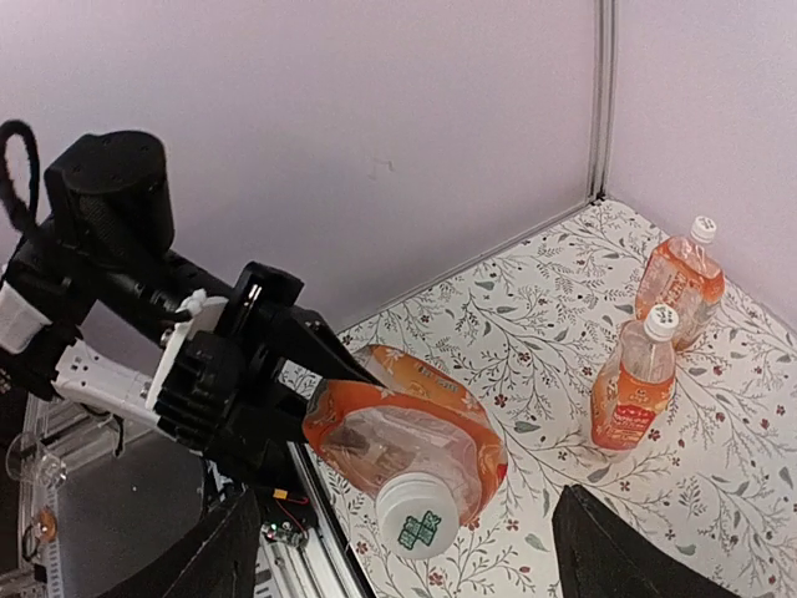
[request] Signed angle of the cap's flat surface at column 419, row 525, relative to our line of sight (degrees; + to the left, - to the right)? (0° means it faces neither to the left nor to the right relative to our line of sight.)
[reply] -4
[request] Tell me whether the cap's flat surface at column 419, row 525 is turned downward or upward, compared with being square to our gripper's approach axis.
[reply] Upward
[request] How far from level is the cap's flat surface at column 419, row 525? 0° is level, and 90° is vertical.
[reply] 42°
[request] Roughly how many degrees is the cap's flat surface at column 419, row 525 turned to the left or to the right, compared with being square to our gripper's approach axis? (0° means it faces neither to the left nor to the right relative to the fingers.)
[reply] 2° to the right
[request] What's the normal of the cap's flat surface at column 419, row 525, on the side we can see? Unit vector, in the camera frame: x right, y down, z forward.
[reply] [0.01, -0.04, -1.00]
